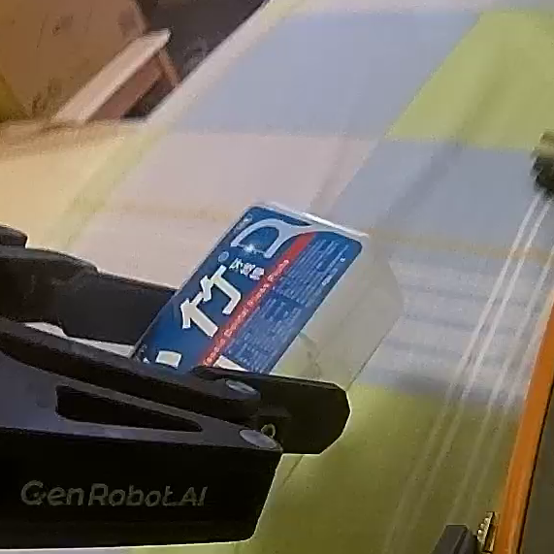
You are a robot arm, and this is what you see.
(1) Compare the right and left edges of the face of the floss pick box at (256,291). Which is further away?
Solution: Left.
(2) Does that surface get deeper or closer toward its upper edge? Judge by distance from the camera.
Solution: Deeper.
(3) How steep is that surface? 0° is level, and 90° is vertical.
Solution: 5 degrees.
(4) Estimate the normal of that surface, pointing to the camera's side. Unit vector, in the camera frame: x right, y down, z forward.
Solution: x=-0.42, y=-0.61, z=-0.68
